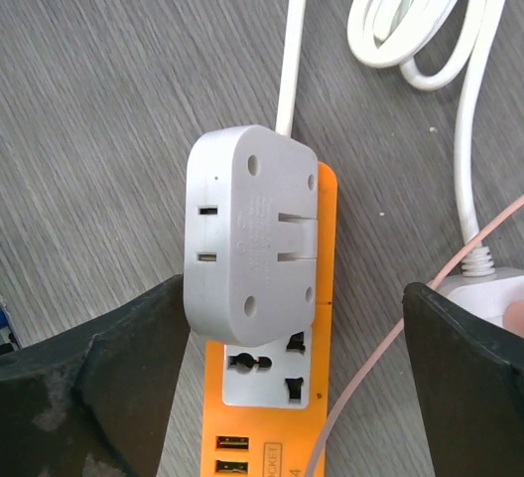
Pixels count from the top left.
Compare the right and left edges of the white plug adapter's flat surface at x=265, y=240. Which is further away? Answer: The right edge.
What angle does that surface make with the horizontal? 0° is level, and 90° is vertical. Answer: 62°.
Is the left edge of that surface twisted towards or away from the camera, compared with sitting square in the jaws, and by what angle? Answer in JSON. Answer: {"direction": "towards", "degrees": 61}
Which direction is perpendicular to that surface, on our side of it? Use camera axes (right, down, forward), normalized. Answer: [0.82, 0.00, -0.57]
